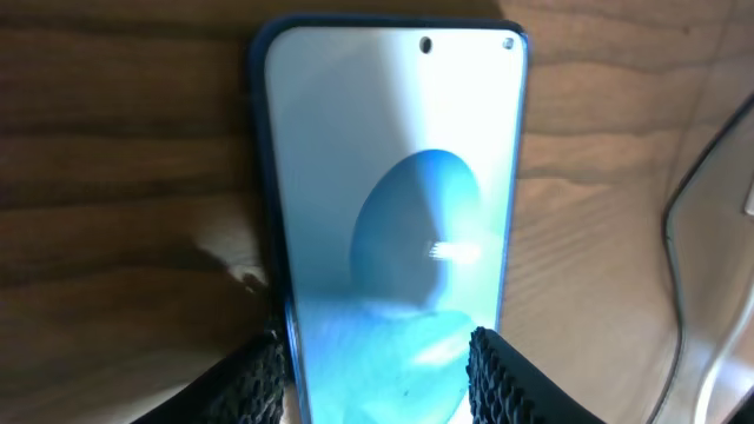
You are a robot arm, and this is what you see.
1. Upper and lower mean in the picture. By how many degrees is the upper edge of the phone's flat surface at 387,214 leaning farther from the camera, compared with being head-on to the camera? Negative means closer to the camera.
-18
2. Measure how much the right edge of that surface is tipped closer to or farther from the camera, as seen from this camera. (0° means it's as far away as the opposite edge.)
33° farther from the camera
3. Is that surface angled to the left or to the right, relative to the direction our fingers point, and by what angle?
31° to the right
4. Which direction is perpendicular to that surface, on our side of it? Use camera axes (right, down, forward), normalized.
(0.51, 0.25, -0.82)
